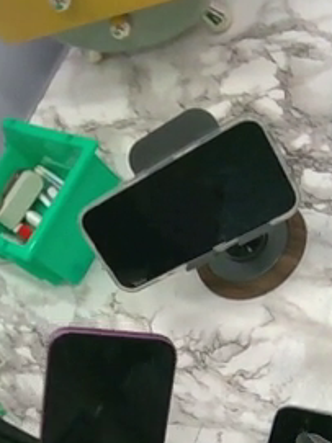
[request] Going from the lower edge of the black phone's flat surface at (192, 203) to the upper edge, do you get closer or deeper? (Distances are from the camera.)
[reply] Closer
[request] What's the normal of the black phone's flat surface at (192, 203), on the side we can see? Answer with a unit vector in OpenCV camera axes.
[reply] (-0.16, 0.33, -0.93)
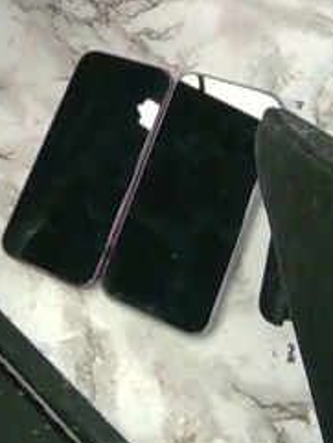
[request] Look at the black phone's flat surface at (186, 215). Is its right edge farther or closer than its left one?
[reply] Closer
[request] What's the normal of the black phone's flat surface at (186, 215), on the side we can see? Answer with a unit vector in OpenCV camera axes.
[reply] (-0.32, -0.18, -0.93)
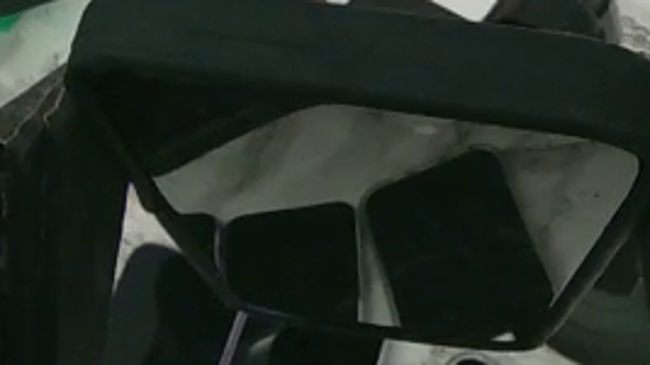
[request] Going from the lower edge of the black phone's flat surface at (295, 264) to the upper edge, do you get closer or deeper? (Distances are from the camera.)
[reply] Closer
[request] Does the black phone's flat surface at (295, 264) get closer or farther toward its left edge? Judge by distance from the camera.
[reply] Farther
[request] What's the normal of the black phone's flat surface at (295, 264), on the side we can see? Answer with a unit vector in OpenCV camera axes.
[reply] (-0.15, 0.88, -0.46)
